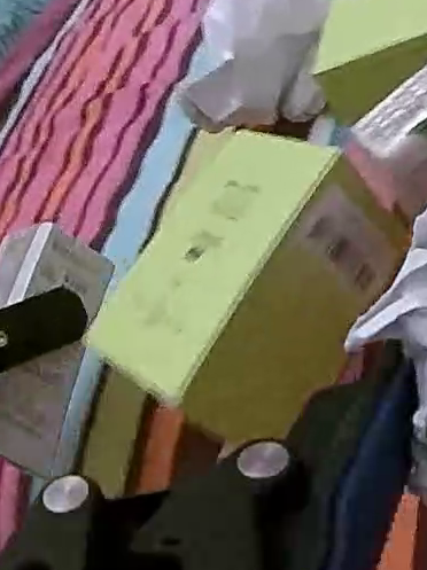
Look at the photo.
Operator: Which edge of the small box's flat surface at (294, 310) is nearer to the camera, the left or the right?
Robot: the left edge
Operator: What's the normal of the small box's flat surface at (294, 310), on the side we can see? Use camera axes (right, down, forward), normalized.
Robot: [0.46, 0.26, -0.85]
